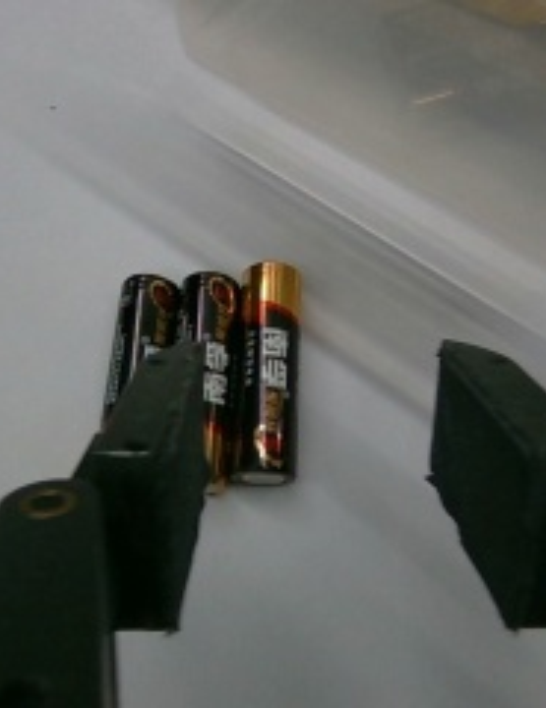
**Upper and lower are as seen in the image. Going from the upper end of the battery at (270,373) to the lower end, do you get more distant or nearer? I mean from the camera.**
Nearer

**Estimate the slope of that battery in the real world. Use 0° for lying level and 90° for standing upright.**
0 degrees

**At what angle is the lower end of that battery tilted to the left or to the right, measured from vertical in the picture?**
2 degrees to the left

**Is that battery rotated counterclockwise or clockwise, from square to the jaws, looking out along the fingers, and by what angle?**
3 degrees clockwise

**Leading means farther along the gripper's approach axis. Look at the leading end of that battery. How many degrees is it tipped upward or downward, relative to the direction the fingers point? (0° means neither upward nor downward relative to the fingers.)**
48 degrees upward

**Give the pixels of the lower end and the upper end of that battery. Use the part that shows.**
(265,485) and (274,263)

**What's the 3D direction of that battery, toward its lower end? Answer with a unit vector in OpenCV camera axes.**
(-0.04, 0.92, -0.40)

